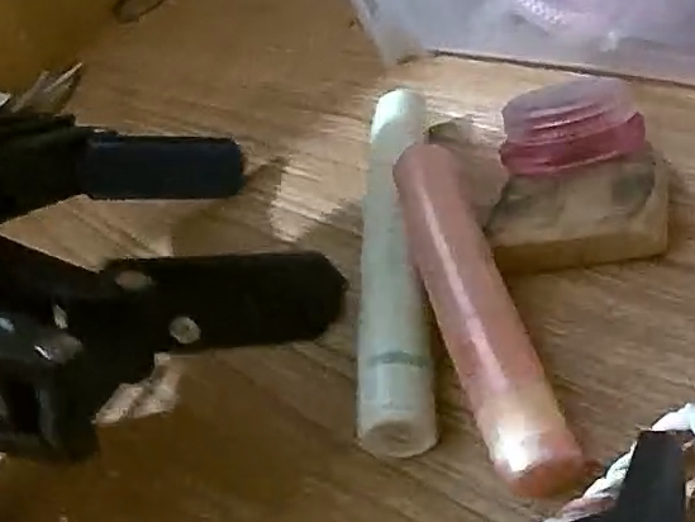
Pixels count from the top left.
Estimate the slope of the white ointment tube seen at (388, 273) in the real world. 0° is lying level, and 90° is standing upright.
2 deg
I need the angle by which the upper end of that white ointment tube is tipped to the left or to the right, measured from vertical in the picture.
3 deg to the left
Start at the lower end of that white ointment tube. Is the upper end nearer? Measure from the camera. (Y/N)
N
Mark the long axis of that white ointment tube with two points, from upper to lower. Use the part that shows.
(385, 89) and (405, 458)
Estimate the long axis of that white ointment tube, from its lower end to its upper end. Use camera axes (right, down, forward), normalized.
[0.00, -0.73, 0.69]
